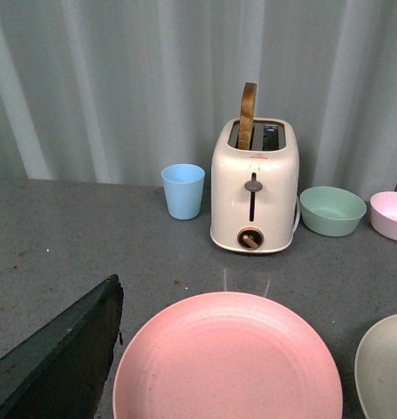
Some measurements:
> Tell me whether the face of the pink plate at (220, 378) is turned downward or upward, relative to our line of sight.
up
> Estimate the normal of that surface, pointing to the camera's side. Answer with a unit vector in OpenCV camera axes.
(-0.02, -0.87, -0.50)
